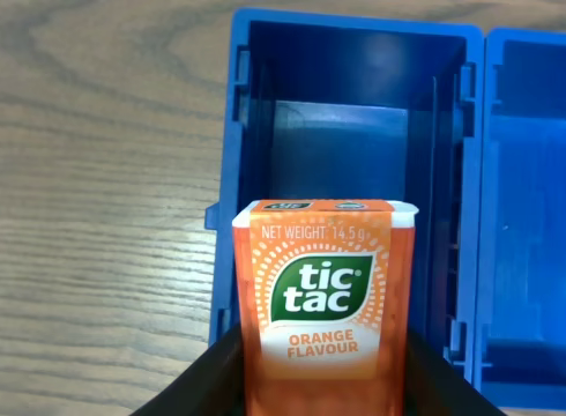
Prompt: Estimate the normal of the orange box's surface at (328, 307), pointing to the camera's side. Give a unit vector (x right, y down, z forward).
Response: x=-0.08, y=0.14, z=-0.99

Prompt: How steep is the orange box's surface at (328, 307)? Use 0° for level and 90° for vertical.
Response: 12 degrees

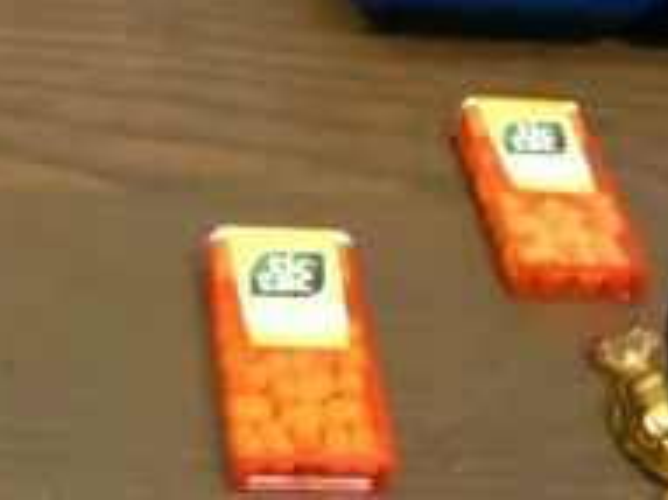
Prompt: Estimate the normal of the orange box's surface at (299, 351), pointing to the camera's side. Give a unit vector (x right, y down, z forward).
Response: x=0.18, y=-0.60, z=-0.78

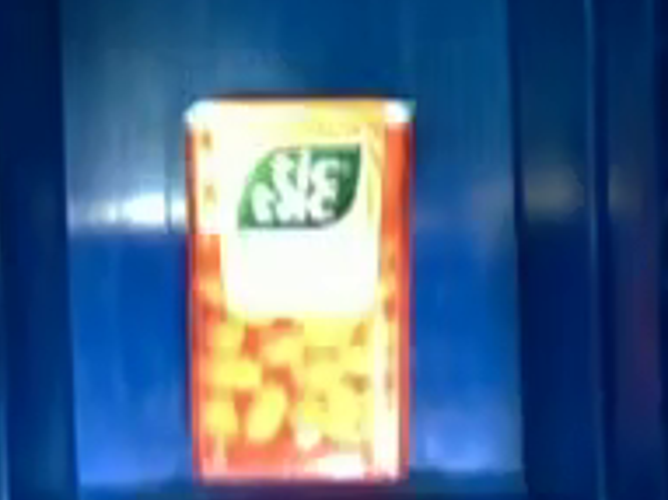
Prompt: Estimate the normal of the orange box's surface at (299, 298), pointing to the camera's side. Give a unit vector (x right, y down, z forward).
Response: x=-0.05, y=0.20, z=-0.98

